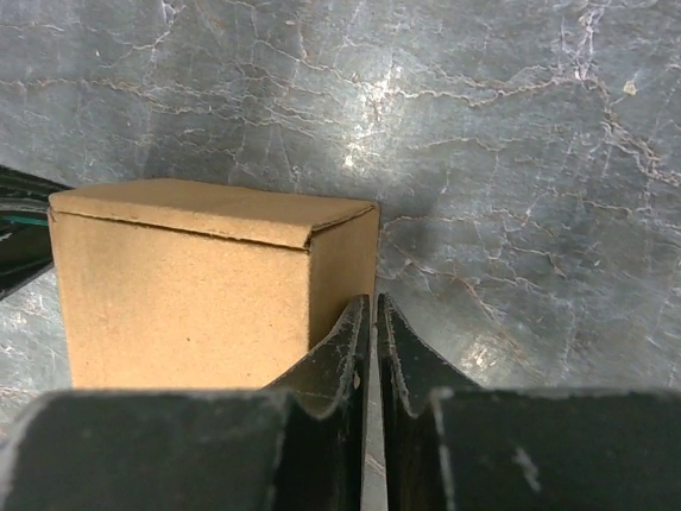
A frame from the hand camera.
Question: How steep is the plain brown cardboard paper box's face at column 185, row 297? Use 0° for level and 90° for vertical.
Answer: 2 degrees

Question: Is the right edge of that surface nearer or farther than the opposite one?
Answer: nearer

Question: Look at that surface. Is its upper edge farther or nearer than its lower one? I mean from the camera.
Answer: nearer

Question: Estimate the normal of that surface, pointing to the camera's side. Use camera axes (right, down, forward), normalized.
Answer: (-0.36, 0.28, -0.89)

